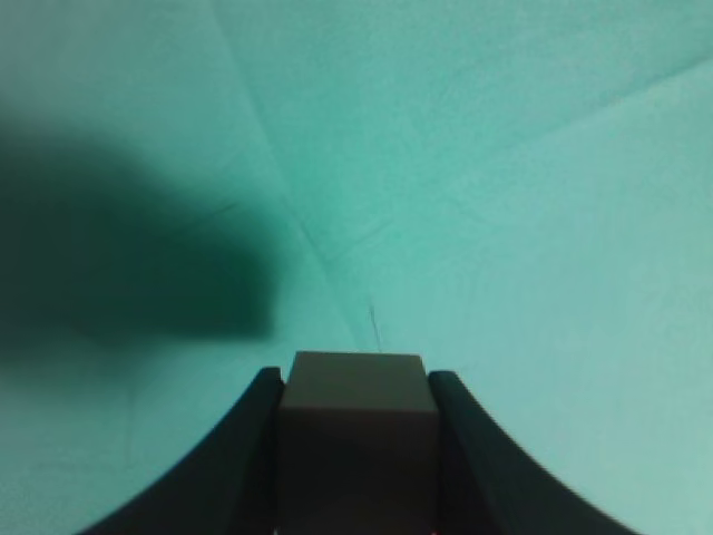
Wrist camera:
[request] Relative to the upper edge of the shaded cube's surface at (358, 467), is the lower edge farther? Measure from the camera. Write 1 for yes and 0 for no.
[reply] 1
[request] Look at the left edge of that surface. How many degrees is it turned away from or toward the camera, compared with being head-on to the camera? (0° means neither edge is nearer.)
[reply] toward by 1°
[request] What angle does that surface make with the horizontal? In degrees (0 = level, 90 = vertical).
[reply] 4°
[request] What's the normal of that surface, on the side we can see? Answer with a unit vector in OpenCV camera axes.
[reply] x=0.01, y=0.17, z=-0.99
